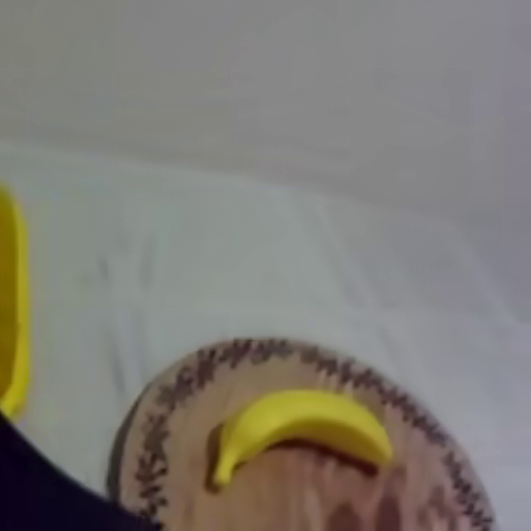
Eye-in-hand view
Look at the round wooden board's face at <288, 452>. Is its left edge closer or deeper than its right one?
Closer.
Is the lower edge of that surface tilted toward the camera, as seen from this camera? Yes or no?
Yes.
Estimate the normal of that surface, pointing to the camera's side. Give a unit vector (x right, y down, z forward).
x=0.41, y=-0.74, z=-0.53
